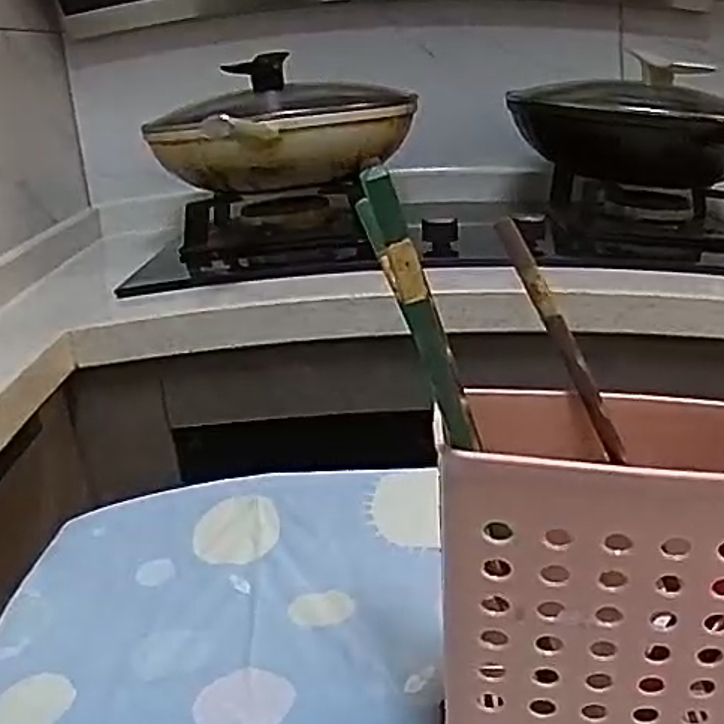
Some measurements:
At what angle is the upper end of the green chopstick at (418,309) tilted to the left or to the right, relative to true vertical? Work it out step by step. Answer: Ends: upper (364,170); lower (468,451)
Axis, lower to upper (right, down, forward): (-0.32, -0.77, -0.55)
Up: (-0.06, -0.95, -0.31)
Result: 15 degrees to the left
